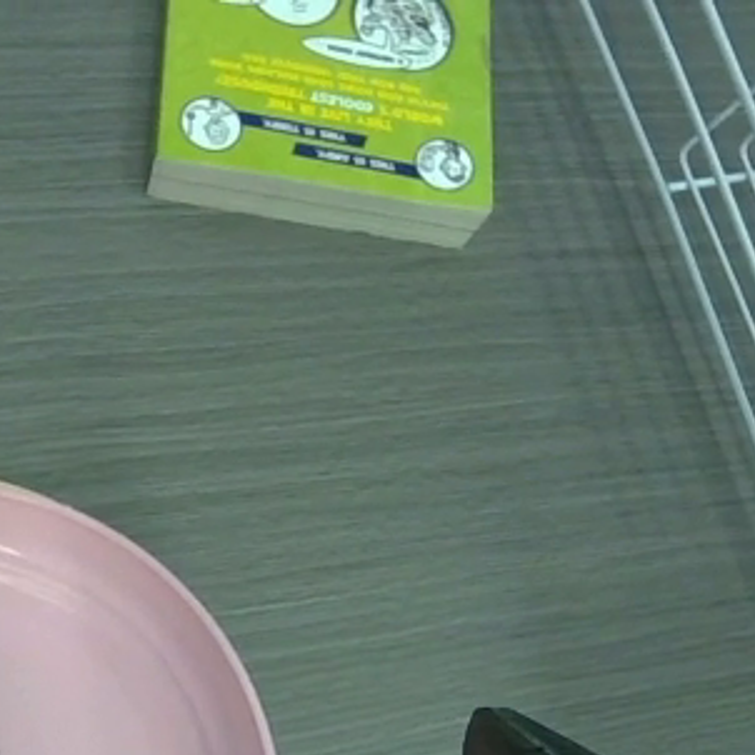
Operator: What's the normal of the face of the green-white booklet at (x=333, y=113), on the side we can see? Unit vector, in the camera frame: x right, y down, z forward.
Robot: (0.33, -0.41, -0.85)
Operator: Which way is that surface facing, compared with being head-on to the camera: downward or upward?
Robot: upward
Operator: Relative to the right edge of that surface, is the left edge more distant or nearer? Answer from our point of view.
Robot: nearer
